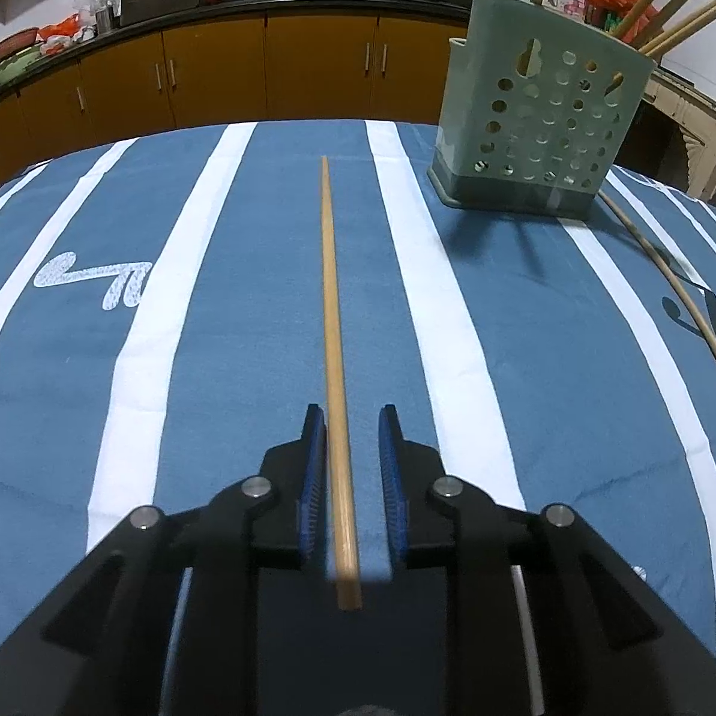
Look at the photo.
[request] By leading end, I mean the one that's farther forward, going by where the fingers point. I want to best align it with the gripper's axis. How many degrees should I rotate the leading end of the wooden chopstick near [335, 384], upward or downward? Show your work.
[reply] Ends: upper [324, 156]; lower [351, 610]
Axis, lower to upper (right, down, forward): (-0.08, -0.82, 0.57)
Fingers: (-0.03, -0.34, 0.94)
Result: Turn it down by 35°.
